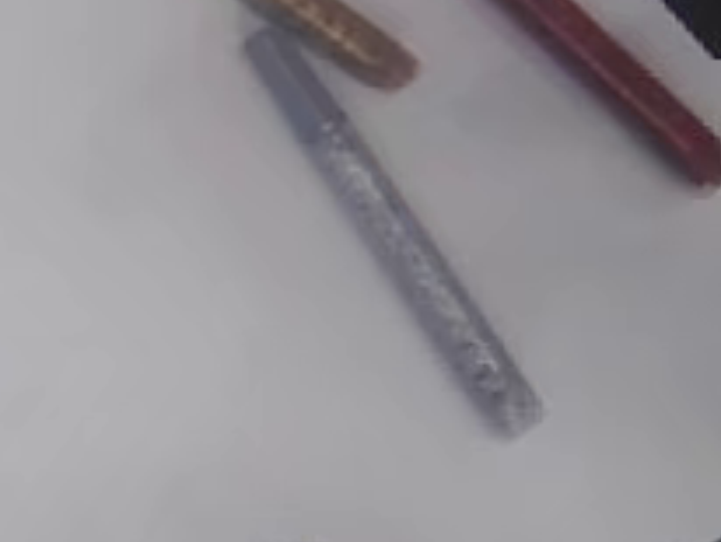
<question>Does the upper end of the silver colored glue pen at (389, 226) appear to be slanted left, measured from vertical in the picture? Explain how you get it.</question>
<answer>Ends: upper (257, 29); lower (526, 430)
Result: Yep.</answer>
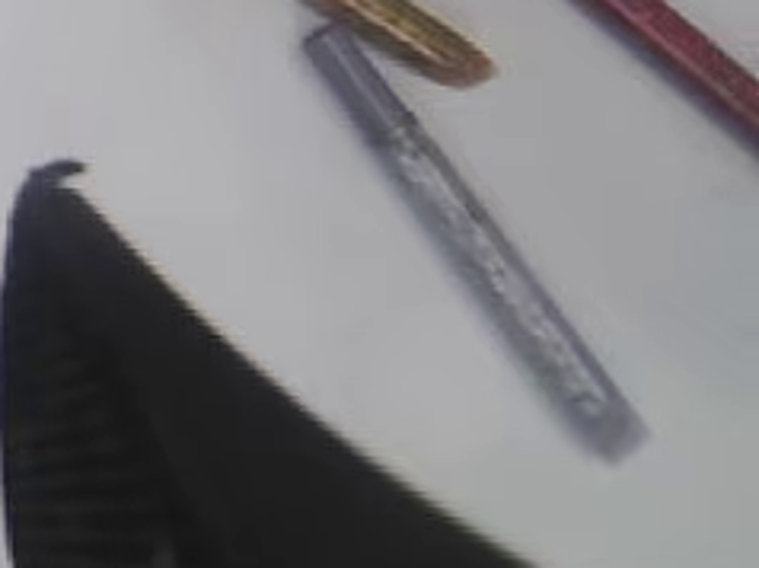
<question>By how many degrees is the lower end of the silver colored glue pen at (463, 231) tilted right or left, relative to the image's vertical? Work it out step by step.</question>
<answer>Ends: lower (622, 455); upper (319, 31)
Result: Right by 36°.</answer>
